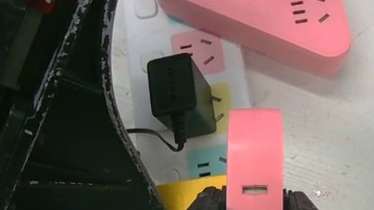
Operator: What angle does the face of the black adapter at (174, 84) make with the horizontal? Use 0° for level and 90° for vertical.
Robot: 2 deg.
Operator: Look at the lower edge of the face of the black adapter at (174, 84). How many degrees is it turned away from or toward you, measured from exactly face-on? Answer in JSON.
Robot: {"direction": "toward", "degrees": 23}
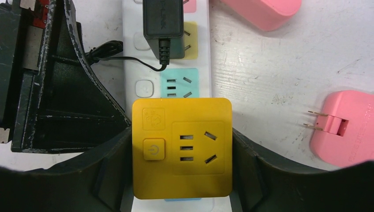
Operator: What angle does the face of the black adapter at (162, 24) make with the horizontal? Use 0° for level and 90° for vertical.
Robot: 15 deg.
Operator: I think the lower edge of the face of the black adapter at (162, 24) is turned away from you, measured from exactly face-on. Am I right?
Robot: No.
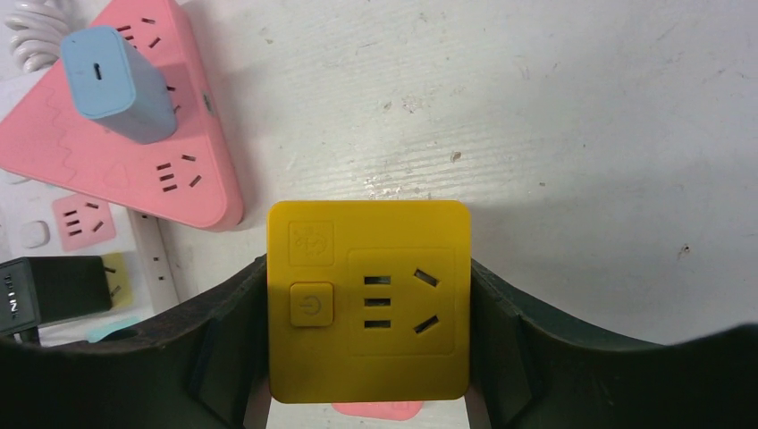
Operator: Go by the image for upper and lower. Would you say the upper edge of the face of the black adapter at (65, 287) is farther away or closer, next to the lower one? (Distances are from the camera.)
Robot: Farther away.
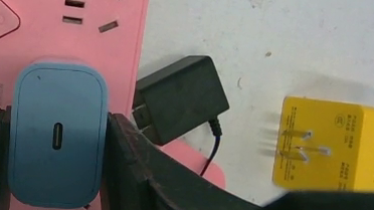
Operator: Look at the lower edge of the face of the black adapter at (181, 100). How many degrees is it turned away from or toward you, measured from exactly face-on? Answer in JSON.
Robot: {"direction": "away", "degrees": 6}
